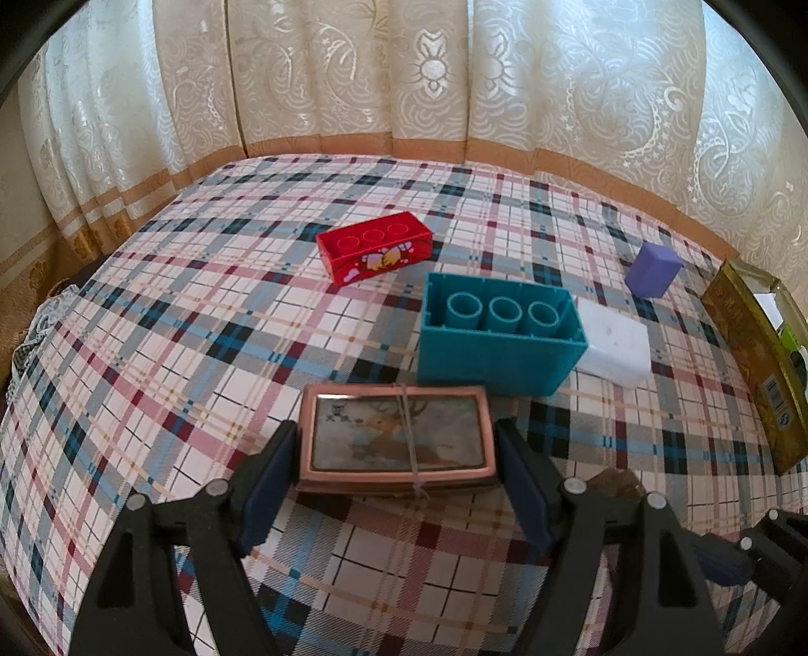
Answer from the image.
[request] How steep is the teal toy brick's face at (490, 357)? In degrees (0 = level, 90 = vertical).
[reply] 87 degrees
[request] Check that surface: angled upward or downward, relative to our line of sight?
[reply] Downward
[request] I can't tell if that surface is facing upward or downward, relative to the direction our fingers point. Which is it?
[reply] Downward
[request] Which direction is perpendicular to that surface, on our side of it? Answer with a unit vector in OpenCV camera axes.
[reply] [-0.09, 0.72, -0.68]
